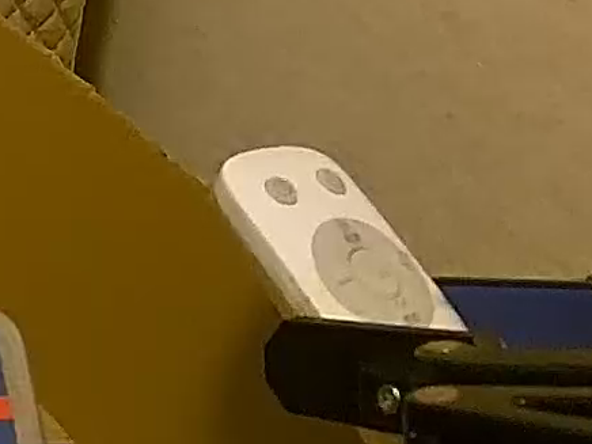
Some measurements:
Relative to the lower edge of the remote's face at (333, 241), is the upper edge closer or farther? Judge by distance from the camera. farther
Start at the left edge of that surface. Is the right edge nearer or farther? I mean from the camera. farther
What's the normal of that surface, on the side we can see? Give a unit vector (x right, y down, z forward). (0.42, -0.67, -0.61)
